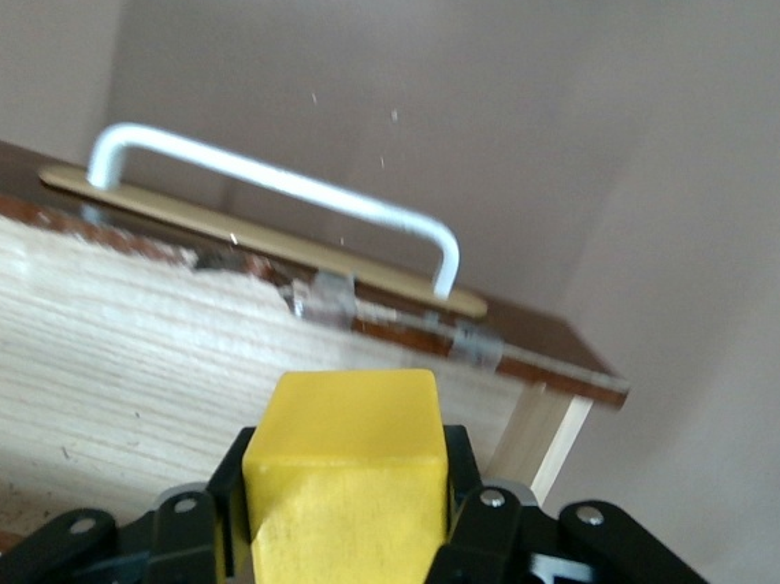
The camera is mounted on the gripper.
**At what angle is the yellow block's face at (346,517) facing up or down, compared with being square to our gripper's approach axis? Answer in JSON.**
{"direction": "down", "degrees": 5}

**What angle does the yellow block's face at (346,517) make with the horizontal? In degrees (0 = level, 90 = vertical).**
7 deg

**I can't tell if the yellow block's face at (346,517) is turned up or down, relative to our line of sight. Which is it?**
down

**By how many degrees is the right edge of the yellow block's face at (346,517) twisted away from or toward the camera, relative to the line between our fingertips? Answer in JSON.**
{"direction": "toward", "degrees": 1}

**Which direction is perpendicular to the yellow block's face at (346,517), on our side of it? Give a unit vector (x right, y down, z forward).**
x=0.00, y=0.27, z=-0.96

